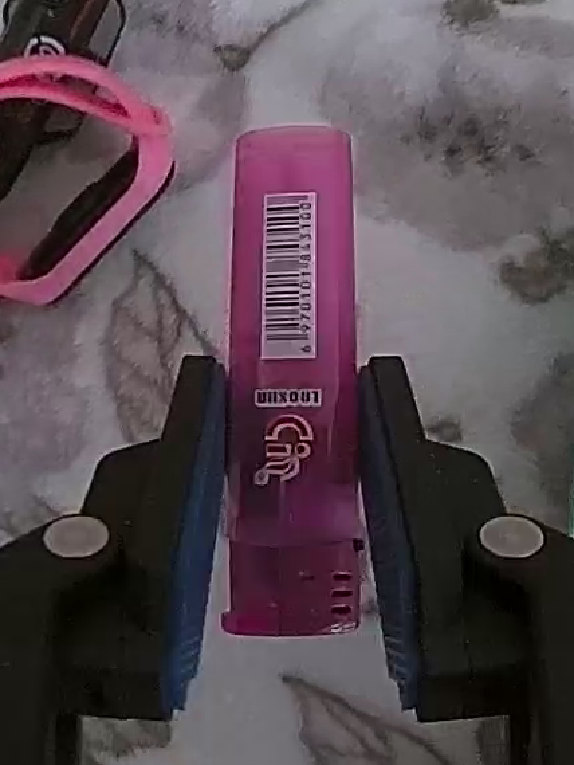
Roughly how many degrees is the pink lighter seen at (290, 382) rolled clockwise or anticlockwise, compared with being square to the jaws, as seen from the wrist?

Anticlockwise by 1 deg.

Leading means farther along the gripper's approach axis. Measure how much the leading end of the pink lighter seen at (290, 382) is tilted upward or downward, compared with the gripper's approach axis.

Up by 54 deg.

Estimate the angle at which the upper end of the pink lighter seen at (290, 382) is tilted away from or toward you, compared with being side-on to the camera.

Away by 7 deg.

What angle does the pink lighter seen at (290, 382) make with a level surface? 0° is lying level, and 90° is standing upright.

3 deg.

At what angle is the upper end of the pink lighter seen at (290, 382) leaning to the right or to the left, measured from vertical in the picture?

Left by 1 deg.

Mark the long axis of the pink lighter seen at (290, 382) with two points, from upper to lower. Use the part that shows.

(286, 127) and (294, 635)

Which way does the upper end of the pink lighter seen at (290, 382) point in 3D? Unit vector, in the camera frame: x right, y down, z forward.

(-0.02, -0.99, 0.11)

